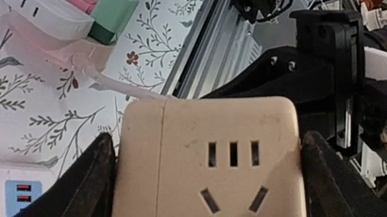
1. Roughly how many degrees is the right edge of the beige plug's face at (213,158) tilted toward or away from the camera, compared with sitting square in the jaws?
0 deg
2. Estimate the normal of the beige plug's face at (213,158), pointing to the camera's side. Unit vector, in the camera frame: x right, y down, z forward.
x=-0.04, y=-0.26, z=-0.97
